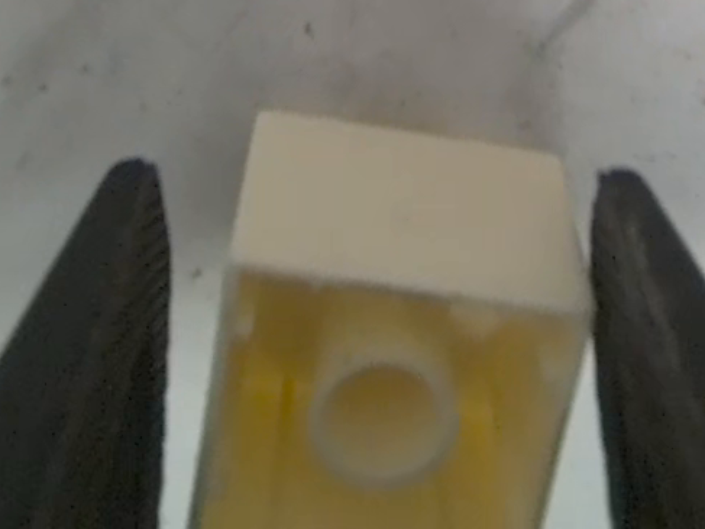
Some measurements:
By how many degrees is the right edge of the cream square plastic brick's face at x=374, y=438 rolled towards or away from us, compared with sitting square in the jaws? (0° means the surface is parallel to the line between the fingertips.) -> 1 deg away
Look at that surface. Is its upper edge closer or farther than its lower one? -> closer
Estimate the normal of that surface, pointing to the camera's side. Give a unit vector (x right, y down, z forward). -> [-0.01, 0.63, -0.78]
